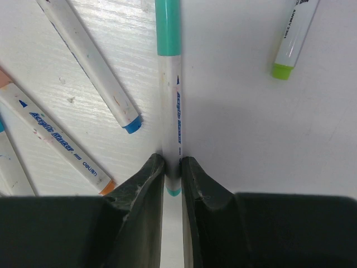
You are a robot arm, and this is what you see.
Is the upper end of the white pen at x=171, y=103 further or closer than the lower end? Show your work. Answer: Ends: upper x=168, y=0; lower x=173, y=195
Axis, lower to upper (right, down, forward): x=-0.01, y=-0.91, z=-0.41
Result: Closer
